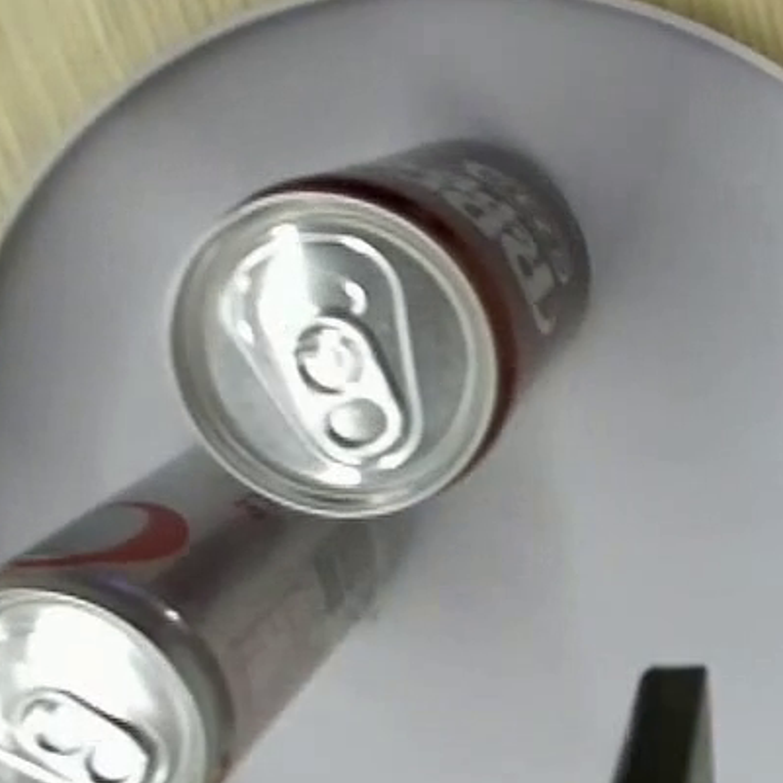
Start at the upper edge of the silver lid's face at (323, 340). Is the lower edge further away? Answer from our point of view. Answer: yes
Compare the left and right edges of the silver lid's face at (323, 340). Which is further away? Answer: left
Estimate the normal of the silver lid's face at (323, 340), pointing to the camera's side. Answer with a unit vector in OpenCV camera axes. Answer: [-0.28, 0.27, -0.92]
